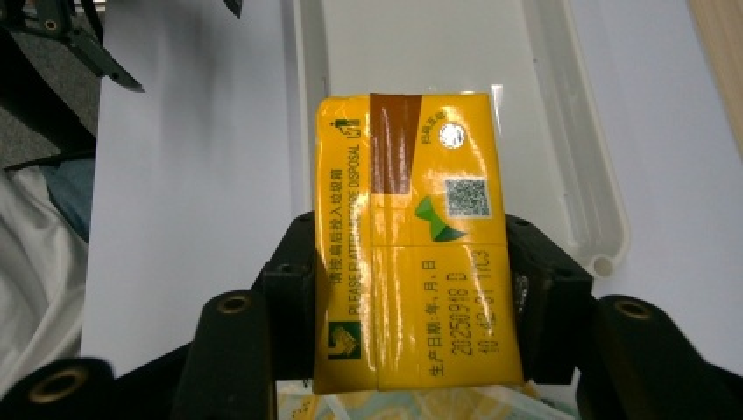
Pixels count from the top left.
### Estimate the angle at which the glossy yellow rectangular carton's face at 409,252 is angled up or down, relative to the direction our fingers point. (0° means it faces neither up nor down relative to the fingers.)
Up by 30°.

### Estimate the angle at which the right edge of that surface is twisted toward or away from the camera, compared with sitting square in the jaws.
Toward the camera by 3°.

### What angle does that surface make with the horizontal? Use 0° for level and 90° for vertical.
2°.

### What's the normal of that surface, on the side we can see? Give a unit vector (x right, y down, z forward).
[-0.04, -0.22, -0.98]

